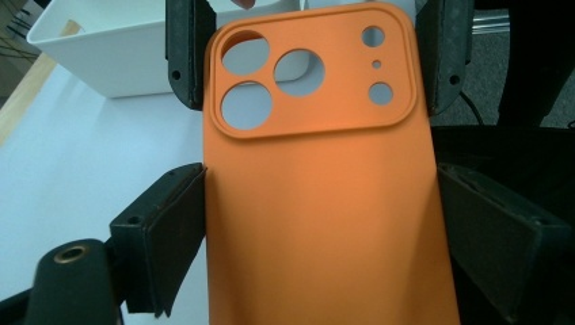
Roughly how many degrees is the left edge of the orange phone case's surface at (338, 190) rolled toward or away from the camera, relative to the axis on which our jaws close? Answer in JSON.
{"direction": "away", "degrees": 3}
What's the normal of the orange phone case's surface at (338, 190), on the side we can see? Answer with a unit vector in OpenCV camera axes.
[-0.06, -0.17, -0.98]
